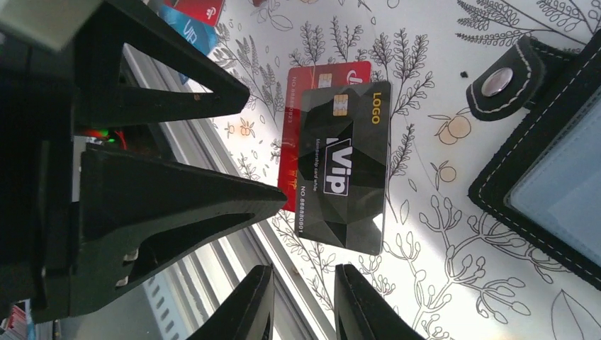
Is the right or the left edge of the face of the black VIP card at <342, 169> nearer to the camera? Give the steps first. Normal (right, down, forward): [-0.61, -0.01, -0.80]
Result: Right.
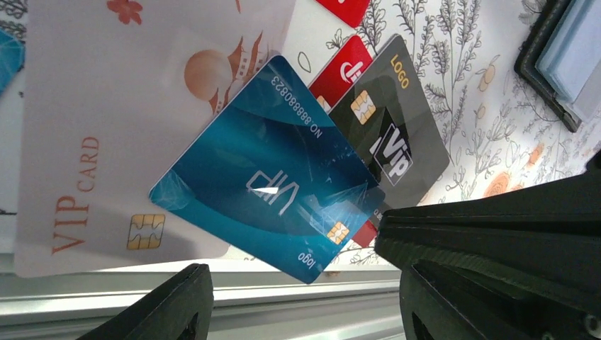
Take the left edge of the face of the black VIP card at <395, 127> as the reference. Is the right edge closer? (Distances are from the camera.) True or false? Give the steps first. Normal (right, down, forward): [0.54, 0.39, -0.74]
Result: False.
